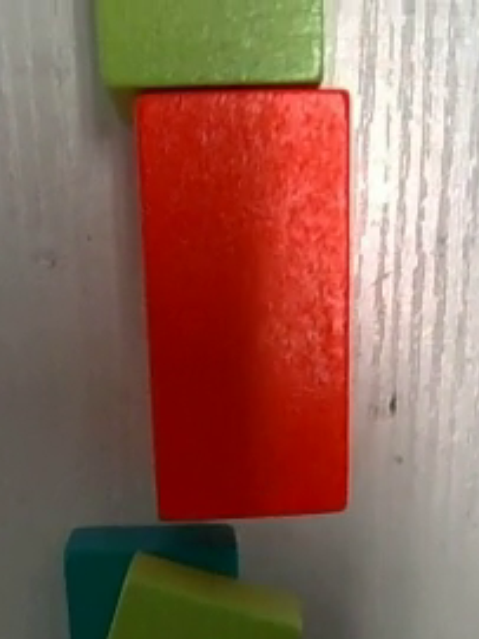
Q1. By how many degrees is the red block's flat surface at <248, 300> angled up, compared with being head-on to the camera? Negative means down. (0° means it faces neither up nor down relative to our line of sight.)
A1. -2

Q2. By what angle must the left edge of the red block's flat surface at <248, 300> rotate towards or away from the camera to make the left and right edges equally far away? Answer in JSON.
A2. {"turn": "away", "degrees": 3}

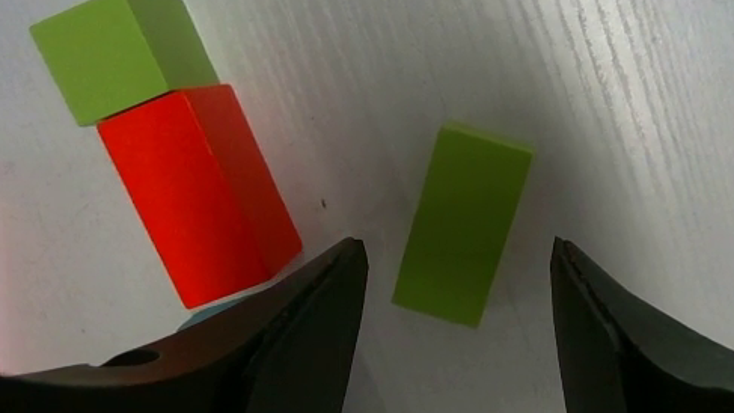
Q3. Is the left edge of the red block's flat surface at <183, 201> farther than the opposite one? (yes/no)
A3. Yes

